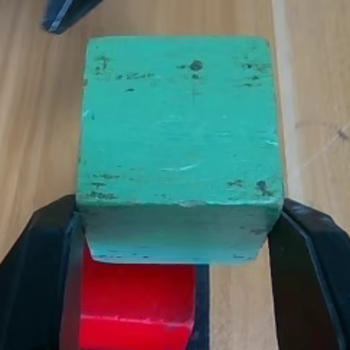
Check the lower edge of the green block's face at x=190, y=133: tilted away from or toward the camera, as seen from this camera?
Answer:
Toward
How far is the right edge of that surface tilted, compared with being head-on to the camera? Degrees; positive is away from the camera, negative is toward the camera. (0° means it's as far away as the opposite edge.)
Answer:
3
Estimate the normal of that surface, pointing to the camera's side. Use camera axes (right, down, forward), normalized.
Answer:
[0.02, -0.42, -0.91]
